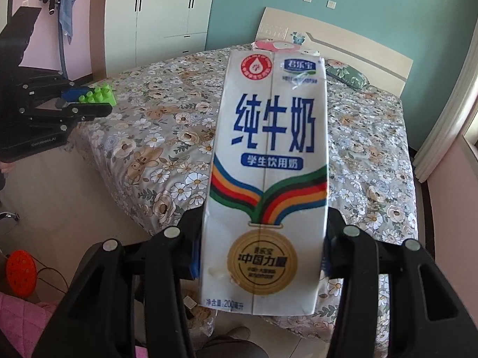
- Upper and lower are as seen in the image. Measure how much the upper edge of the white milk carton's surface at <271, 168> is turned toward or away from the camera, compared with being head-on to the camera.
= away from the camera by 6 degrees
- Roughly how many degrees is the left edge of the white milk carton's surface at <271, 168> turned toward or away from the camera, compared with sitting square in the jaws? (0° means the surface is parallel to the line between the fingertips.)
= away from the camera by 3 degrees
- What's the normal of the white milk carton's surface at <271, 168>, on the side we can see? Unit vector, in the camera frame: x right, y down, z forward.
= [-0.16, -0.06, -0.99]
